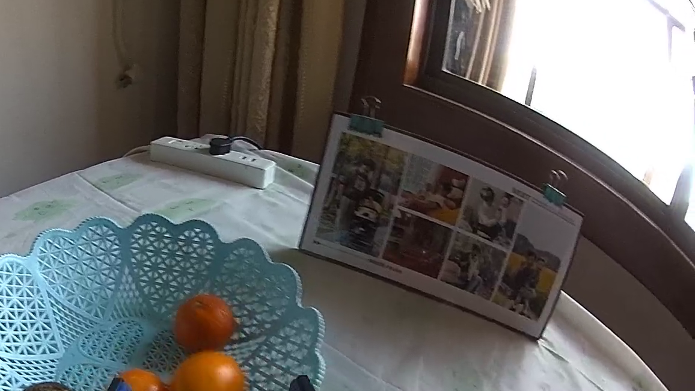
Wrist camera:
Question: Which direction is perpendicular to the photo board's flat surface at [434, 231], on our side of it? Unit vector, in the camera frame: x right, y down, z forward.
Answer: (-0.04, 0.04, -1.00)

